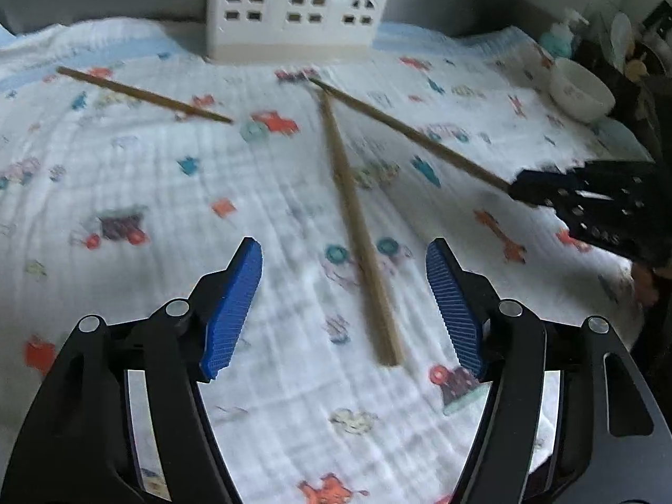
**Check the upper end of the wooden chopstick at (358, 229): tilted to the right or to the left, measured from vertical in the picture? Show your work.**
Ends: upper (321, 91); lower (395, 366)
Result: left

